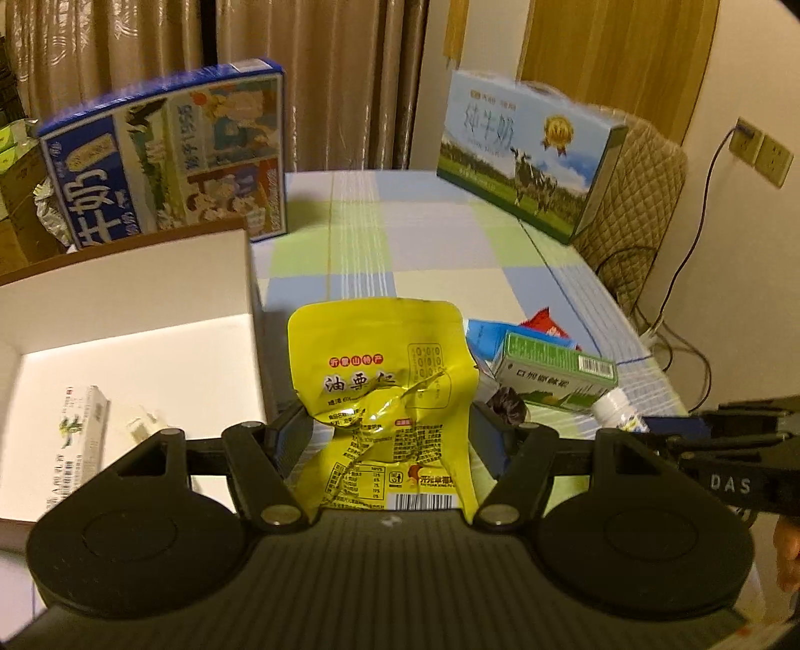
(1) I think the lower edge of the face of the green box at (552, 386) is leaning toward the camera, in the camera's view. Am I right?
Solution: No
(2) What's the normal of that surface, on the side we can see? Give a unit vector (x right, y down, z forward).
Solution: [-0.21, 0.64, -0.74]
